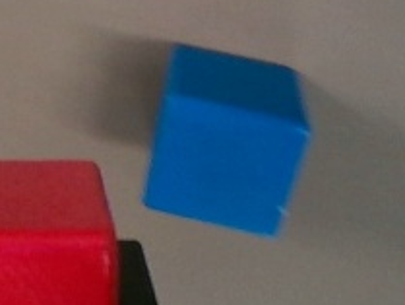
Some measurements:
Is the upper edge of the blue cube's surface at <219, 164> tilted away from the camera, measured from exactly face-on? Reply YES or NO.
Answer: NO
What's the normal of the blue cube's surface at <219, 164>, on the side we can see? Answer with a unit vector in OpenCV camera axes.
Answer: x=-0.02, y=0.53, z=-0.85
